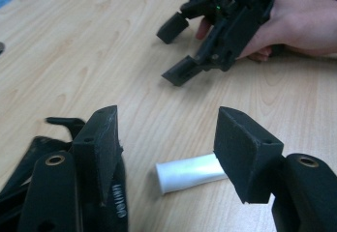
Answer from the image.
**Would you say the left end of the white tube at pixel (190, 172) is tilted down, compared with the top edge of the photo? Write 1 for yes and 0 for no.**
1

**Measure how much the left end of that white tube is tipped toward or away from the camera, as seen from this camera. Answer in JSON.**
{"direction": "toward", "degrees": 16}

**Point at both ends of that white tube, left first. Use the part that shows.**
(158, 180) and (223, 164)

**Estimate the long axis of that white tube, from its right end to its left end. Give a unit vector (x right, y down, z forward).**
x=-0.95, y=0.19, z=-0.24

